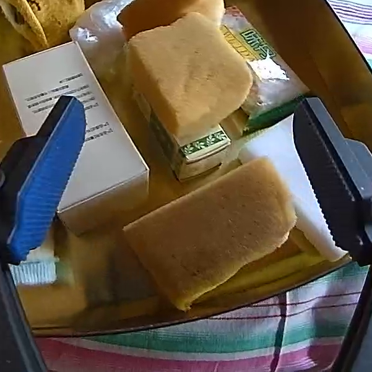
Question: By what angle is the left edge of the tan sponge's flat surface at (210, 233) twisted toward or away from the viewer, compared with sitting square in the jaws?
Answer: Away from the viewer by 4 deg.

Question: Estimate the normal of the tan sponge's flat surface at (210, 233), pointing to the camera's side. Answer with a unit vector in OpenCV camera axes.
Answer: [-0.06, -0.17, -0.98]

